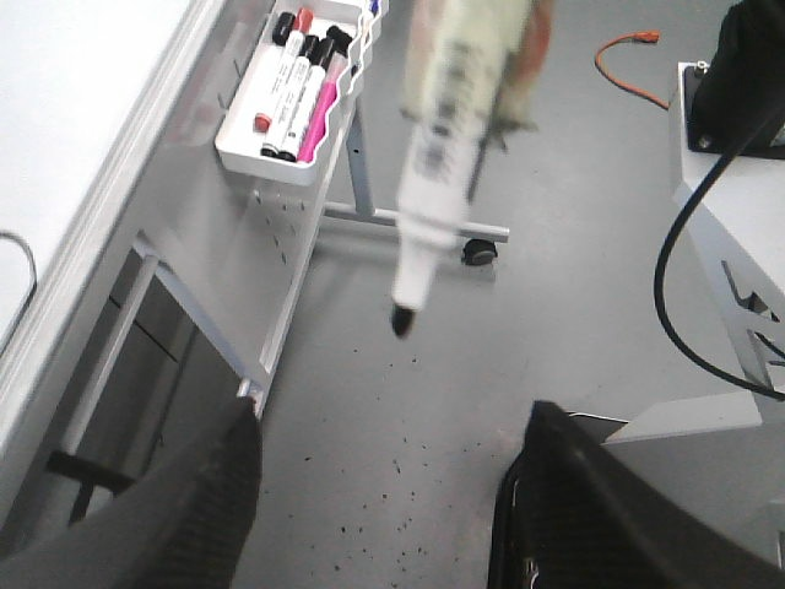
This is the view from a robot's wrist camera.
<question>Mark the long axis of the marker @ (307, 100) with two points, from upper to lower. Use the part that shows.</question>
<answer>(328, 37) and (287, 160)</answer>
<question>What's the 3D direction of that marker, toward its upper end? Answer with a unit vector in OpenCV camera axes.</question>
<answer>x=0.18, y=-0.88, z=0.44</answer>
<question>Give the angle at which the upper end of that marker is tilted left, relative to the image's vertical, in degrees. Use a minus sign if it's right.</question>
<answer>-19</answer>
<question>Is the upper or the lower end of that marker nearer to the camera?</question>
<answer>lower</answer>
